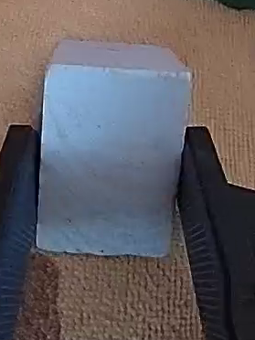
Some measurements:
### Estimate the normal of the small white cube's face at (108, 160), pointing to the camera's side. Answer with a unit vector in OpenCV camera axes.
[0.05, 0.37, -0.93]

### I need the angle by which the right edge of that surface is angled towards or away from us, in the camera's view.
away by 1°

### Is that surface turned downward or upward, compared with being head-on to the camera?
down

